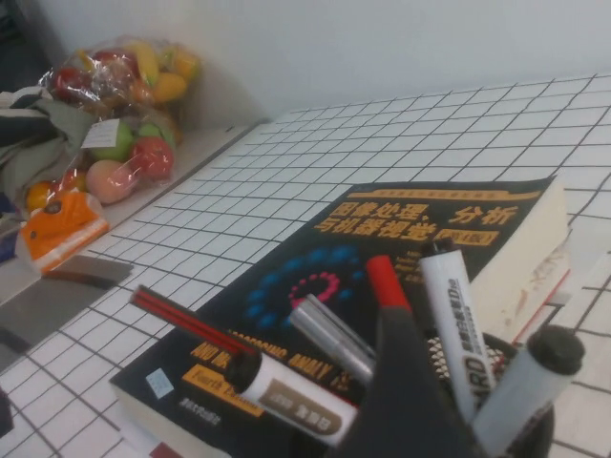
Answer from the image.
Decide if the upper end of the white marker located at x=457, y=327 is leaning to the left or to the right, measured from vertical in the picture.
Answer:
To the left.
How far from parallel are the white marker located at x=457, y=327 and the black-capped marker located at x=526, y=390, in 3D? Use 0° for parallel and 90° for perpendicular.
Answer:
53°.
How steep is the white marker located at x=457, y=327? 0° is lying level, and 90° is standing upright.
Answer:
56°.
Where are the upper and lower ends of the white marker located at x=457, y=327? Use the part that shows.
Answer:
x=433, y=241 and x=483, y=420
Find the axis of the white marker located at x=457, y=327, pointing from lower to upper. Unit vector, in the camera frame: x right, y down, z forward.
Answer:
(-0.23, -0.96, 0.15)
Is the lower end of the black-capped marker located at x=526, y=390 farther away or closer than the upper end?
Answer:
Farther away.
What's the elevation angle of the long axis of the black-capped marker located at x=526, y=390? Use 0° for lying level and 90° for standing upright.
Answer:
53°.
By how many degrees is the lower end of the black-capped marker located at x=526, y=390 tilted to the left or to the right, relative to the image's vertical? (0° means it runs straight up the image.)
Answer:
37° to the left.
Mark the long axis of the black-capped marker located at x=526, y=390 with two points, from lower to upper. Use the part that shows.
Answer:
x=482, y=449 and x=571, y=332
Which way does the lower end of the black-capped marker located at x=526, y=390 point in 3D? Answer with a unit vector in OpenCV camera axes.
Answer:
(-0.24, 0.78, 0.58)
